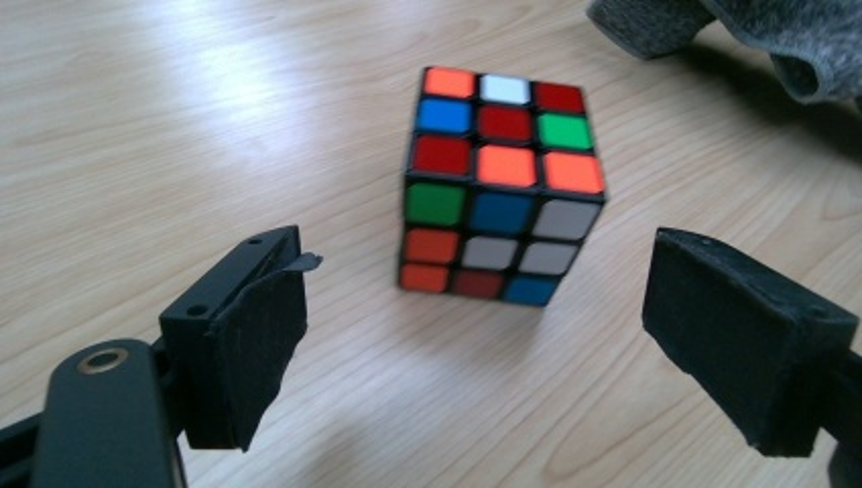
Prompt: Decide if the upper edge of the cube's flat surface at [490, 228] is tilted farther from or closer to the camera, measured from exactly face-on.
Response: Closer to the camera.

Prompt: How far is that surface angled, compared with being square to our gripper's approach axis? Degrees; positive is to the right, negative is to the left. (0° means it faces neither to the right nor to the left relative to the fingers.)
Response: -5

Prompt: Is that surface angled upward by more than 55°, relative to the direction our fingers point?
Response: No.

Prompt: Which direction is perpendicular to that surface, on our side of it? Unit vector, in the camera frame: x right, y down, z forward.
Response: x=-0.07, y=0.77, z=-0.64

